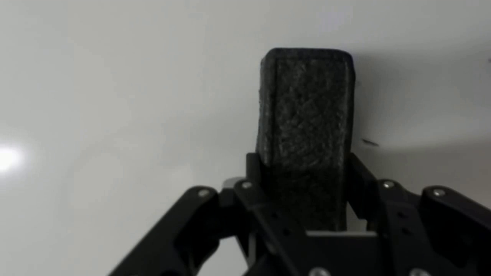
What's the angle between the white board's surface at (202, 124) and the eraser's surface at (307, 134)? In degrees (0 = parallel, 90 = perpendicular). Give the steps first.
Normal (right, down, forward): x=-0.01, y=0.08, z=-1.00
Other normal: x=-0.04, y=0.06, z=-1.00
Result: 2 degrees
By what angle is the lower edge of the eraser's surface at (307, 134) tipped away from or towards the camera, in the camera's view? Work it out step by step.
Normal (right, down, forward): x=-0.04, y=0.06, z=-1.00
Result: away from the camera by 3 degrees
